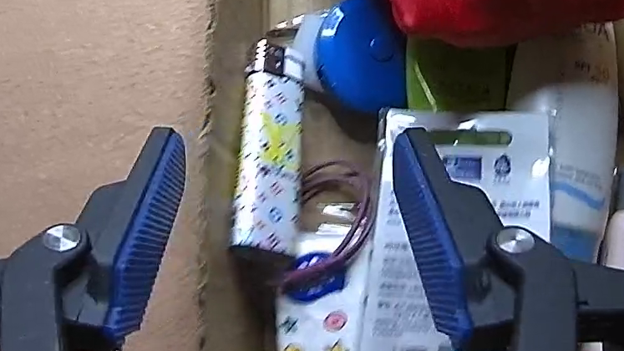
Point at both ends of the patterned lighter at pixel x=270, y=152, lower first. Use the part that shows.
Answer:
x=265, y=263 and x=275, y=40
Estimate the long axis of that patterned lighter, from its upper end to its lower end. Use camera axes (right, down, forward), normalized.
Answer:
x=-0.01, y=0.94, z=-0.34
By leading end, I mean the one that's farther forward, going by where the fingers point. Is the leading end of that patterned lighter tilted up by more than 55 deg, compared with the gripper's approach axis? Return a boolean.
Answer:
false
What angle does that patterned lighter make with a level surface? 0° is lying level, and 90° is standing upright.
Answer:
9 deg
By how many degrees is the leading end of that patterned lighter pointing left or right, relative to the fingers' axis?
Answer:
right by 2 deg
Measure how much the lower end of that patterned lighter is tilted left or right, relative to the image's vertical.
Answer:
left by 3 deg
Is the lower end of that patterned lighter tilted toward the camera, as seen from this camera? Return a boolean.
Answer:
true
